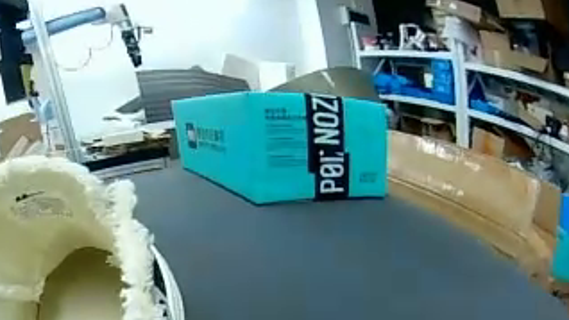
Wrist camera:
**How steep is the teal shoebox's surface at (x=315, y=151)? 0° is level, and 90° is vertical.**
88 deg

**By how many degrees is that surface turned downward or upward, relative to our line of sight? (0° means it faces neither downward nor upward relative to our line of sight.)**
10 deg down

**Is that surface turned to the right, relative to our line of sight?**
yes

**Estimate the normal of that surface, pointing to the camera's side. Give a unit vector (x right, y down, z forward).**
(0.50, 0.15, -0.85)

